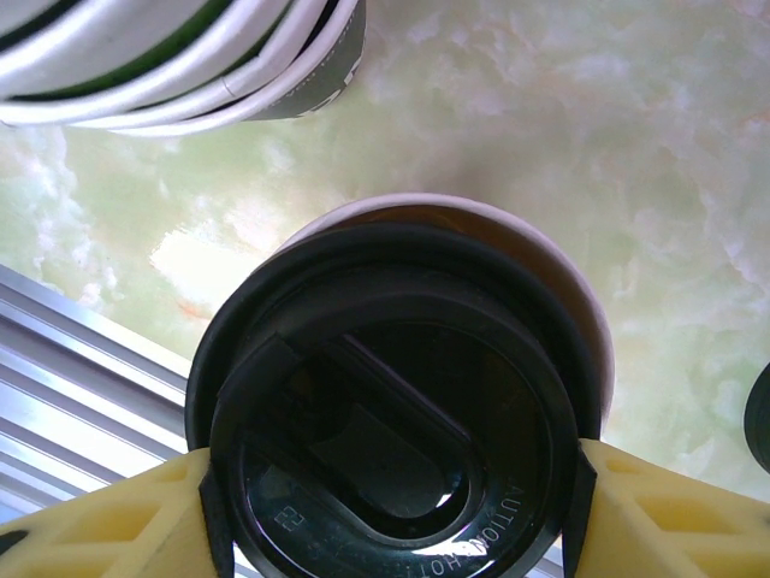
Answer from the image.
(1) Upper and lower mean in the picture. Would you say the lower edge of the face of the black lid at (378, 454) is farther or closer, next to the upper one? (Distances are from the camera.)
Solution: Farther
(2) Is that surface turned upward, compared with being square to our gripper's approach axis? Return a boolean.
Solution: True
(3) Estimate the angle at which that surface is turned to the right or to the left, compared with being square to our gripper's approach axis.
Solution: To the right by 3 deg
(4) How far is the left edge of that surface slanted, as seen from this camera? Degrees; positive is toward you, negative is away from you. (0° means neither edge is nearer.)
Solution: 2
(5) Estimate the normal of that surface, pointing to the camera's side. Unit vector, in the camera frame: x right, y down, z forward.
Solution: x=0.04, y=0.21, z=-0.98
